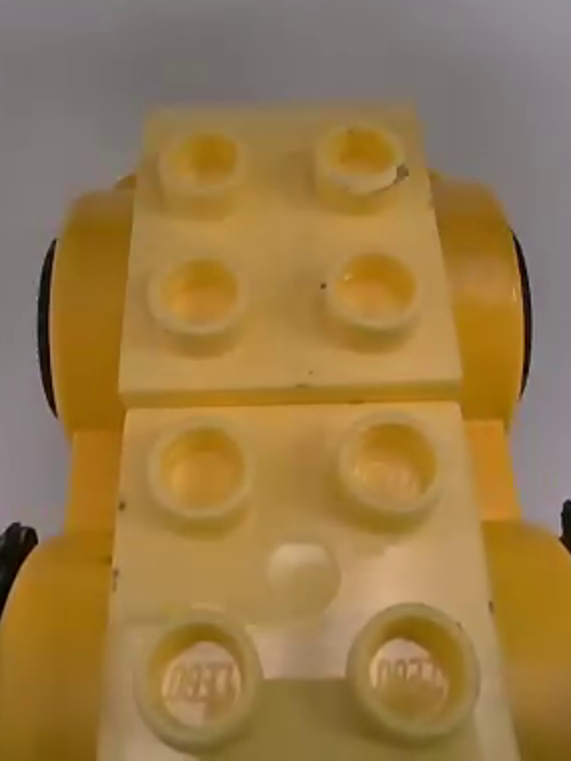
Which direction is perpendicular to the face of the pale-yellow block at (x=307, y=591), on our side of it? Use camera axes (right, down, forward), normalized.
(0.06, -0.45, -0.89)
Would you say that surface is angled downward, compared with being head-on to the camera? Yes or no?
no
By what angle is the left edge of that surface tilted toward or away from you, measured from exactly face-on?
5° toward
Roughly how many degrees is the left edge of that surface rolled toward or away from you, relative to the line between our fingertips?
3° toward
